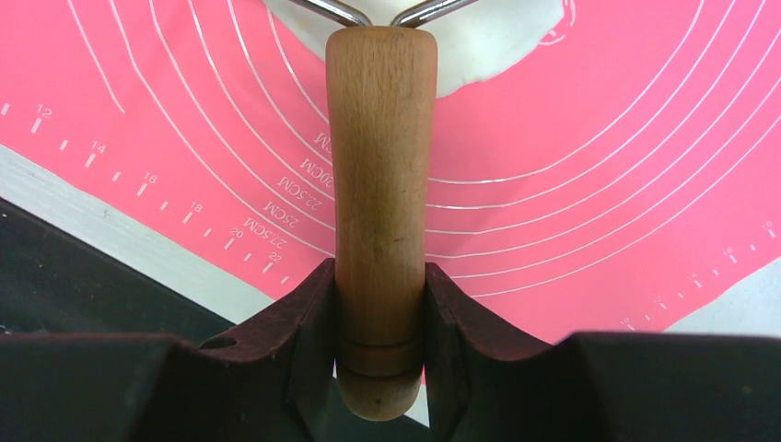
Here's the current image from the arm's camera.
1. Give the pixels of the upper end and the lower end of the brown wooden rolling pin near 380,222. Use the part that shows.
377,26 and 383,420
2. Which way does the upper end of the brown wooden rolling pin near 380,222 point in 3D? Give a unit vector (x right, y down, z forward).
(-0.01, -0.95, -0.31)
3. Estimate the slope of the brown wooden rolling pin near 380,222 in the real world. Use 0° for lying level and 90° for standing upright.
12°
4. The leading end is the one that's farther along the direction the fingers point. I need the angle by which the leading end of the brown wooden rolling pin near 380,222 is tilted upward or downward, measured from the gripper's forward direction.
58° up
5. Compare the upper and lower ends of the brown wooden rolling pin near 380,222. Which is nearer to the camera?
upper
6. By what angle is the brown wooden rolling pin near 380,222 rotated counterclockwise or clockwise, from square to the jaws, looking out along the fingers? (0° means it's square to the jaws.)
1° CCW
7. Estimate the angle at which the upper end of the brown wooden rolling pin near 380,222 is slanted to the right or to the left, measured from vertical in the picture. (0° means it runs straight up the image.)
1° left
